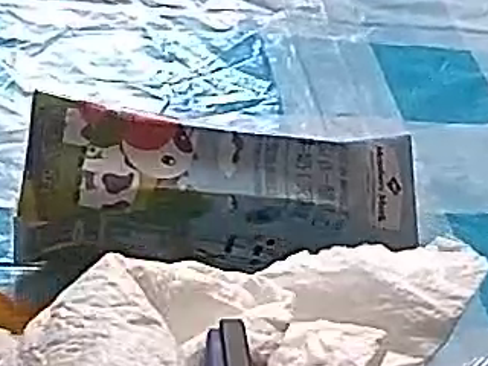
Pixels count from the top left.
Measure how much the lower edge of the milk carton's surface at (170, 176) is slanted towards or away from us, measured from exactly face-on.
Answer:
Towards by 19 degrees
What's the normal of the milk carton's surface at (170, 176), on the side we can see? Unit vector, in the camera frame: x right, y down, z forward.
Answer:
(0.17, -0.32, -0.93)
